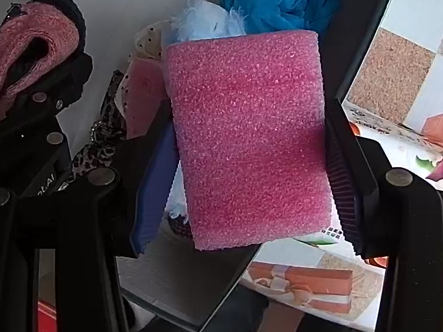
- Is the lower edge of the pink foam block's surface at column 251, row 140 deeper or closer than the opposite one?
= Deeper.
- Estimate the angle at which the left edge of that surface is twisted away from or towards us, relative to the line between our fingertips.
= 2 deg towards us.
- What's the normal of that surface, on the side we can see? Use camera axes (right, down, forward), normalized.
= [-0.05, 0.31, -0.95]
